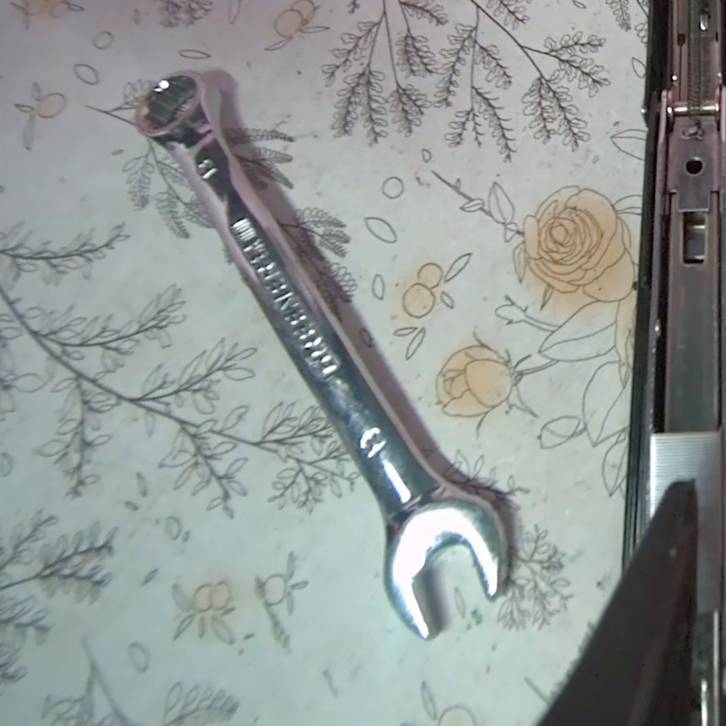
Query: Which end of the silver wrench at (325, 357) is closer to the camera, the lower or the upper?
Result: The lower end.
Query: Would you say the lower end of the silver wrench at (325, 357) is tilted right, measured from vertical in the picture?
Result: Yes.
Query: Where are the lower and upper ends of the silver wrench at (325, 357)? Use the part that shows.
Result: (478, 610) and (157, 79)
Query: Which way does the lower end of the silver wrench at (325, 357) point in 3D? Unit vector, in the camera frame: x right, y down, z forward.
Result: (0.48, 0.77, -0.42)
